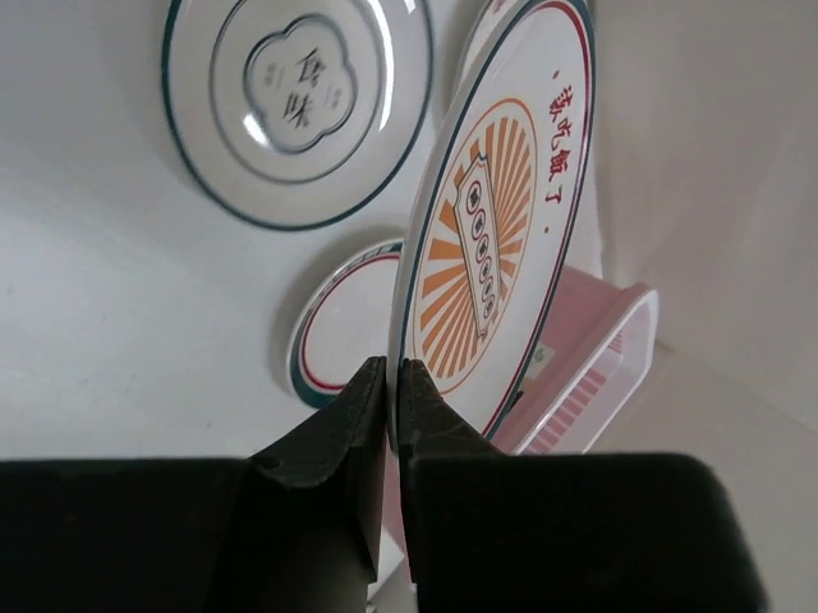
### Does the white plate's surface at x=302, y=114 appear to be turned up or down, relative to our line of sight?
down

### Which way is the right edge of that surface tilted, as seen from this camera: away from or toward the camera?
away from the camera

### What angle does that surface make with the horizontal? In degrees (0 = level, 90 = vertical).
1 degree

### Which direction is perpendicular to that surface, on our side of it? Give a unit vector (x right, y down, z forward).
x=0.66, y=0.52, z=-0.54

